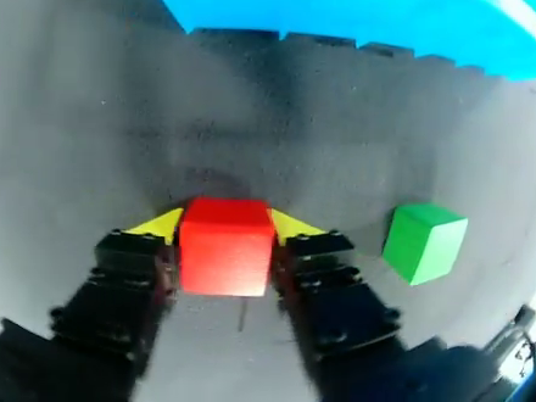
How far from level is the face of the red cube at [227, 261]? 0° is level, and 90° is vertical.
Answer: 1°
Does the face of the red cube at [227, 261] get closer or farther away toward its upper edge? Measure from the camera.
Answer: Closer
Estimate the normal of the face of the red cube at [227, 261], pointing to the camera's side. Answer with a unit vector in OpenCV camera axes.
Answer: (0.15, 0.33, -0.93)
